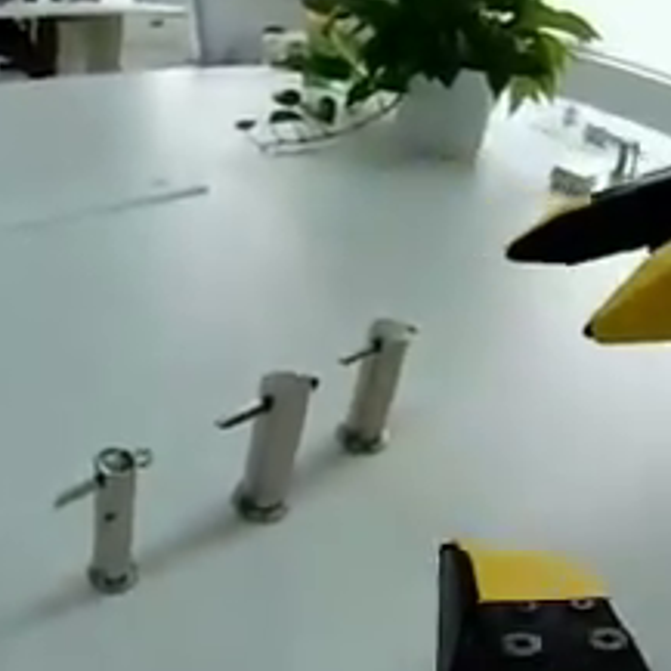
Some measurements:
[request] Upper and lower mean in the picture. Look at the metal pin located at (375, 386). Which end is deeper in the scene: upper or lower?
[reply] lower
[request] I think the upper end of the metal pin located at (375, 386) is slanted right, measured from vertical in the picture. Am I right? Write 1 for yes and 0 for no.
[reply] 1
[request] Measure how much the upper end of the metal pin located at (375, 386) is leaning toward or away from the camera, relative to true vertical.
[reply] toward by 5 deg
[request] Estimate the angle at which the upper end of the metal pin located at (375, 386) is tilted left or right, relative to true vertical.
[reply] left by 1 deg
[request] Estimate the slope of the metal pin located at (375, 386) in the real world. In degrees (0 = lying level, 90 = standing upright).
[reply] 85 deg
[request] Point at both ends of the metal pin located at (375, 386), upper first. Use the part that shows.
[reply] (391, 319) and (357, 453)
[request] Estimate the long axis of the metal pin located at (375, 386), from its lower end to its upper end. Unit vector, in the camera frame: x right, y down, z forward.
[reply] x=0.15, y=-0.81, z=-0.57
